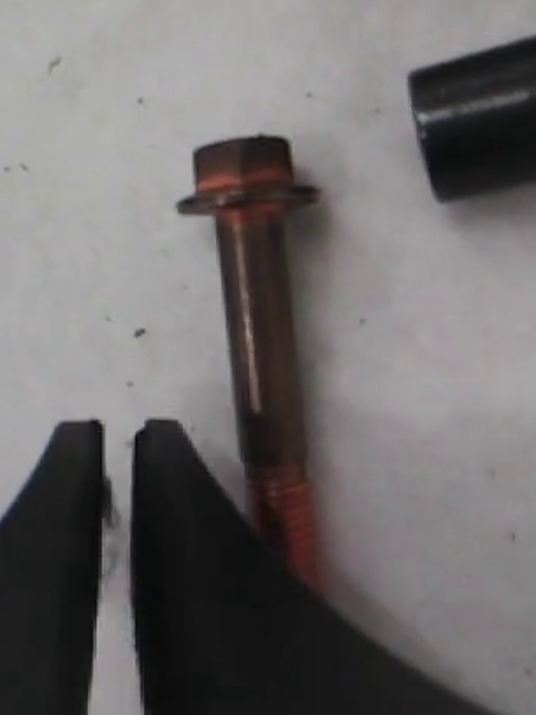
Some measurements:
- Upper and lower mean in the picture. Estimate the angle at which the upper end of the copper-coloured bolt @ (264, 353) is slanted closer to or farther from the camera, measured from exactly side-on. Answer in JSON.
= {"direction": "closer", "degrees": 9}
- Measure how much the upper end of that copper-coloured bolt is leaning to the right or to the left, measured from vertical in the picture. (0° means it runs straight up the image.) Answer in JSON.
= {"direction": "left", "degrees": 6}
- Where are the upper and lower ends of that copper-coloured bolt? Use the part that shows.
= (243, 137) and (288, 587)
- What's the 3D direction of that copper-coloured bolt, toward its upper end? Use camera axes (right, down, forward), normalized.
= (-0.09, -0.98, -0.15)
